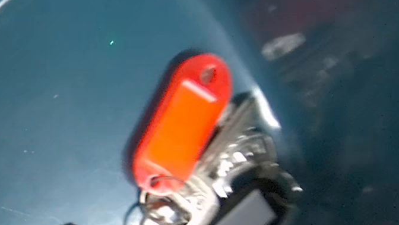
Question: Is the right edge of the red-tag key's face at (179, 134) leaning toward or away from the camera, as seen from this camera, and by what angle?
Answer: 33° away from the camera

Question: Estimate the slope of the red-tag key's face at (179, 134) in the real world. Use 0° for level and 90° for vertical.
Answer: 3°

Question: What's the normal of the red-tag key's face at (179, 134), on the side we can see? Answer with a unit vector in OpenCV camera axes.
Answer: (0.58, 0.04, -0.81)

